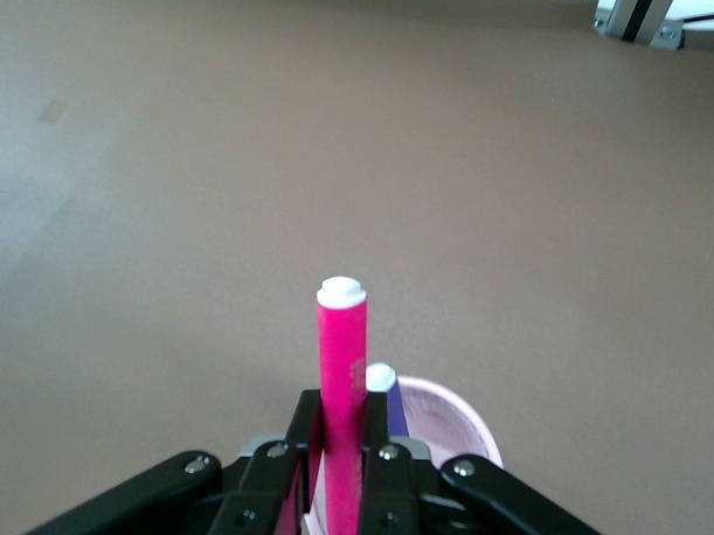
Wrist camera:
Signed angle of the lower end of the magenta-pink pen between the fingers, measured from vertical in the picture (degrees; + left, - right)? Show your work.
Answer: Ends: lower (344, 534); upper (341, 277)
Result: -1
